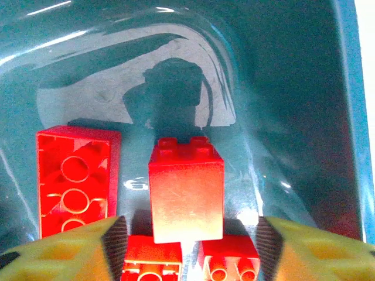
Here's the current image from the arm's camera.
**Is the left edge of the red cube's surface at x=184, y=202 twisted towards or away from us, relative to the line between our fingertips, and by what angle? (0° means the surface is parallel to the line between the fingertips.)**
towards us by 4°

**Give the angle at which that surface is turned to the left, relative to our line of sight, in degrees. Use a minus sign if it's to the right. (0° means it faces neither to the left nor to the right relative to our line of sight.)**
-4

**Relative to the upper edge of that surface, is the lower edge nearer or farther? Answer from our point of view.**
farther

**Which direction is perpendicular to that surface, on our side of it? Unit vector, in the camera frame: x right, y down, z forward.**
[0.07, 0.22, -0.97]

